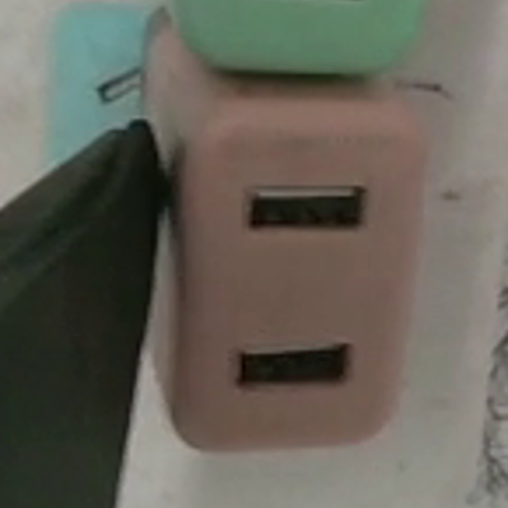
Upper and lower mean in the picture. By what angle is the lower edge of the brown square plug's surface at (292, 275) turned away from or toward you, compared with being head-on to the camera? Away from me by 25°.
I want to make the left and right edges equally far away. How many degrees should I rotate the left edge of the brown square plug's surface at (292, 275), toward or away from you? Turn it away from me by 9°.
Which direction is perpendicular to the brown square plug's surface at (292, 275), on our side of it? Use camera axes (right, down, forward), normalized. (0.12, 0.41, -0.91)
